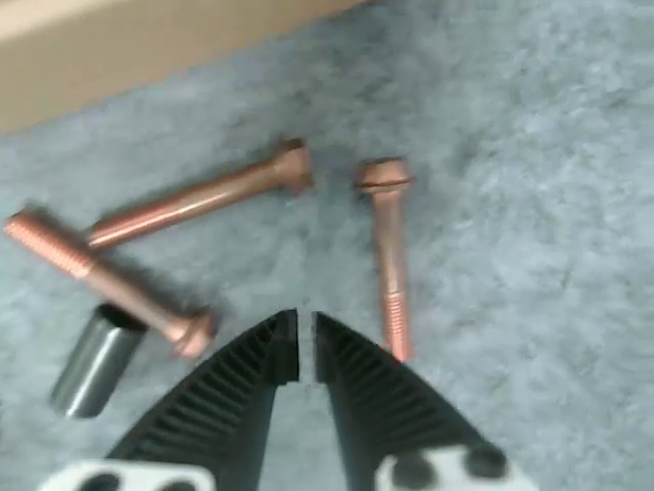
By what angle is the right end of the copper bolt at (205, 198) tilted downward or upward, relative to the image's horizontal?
up by 20°

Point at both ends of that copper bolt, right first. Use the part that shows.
(311, 160) and (87, 240)

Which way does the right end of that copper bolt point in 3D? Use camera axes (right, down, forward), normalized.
[0.94, -0.33, -0.04]

